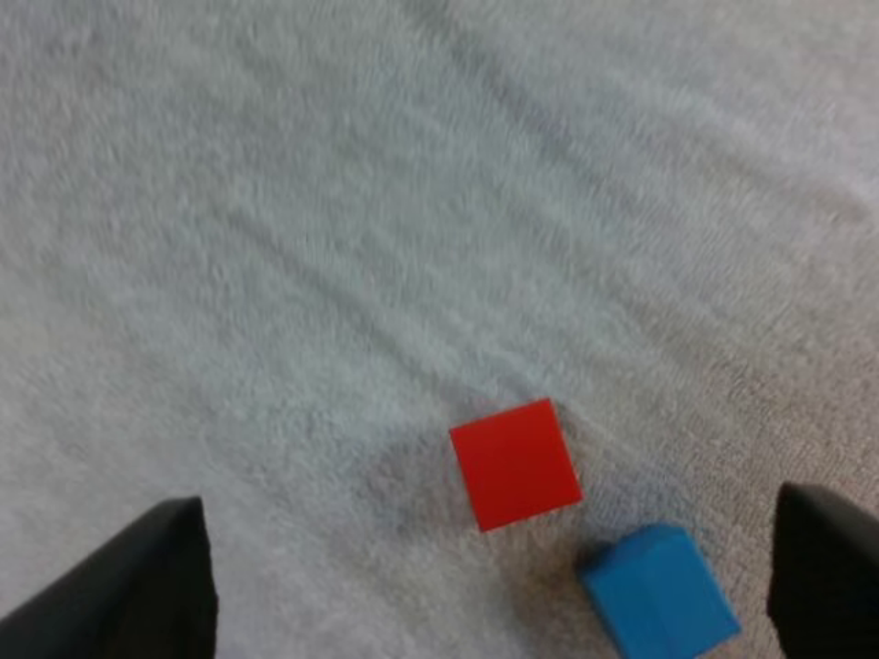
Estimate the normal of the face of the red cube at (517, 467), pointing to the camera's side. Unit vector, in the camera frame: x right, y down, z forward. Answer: x=-0.02, y=-0.15, z=-0.99
